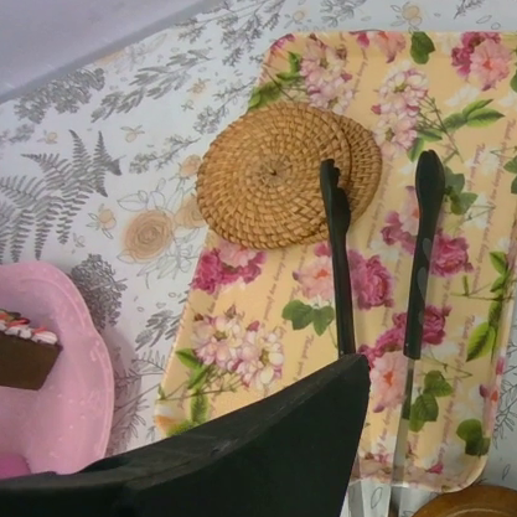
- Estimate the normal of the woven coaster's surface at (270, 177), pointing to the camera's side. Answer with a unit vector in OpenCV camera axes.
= x=-0.51, y=-0.32, z=-0.80
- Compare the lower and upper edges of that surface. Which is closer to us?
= Lower
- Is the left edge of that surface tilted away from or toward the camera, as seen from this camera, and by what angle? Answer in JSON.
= {"direction": "away", "degrees": 33}
